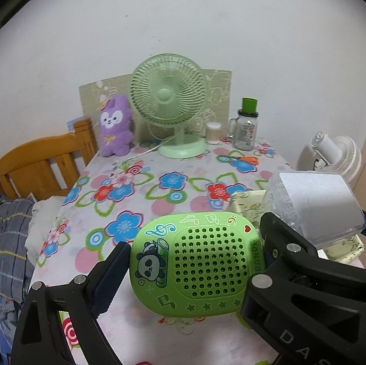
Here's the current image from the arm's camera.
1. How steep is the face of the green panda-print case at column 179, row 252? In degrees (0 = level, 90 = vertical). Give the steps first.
Normal (right, down, forward): [-0.04, -0.61, -0.79]
Up: [-0.05, -0.81, -0.59]
Result: 16 degrees.
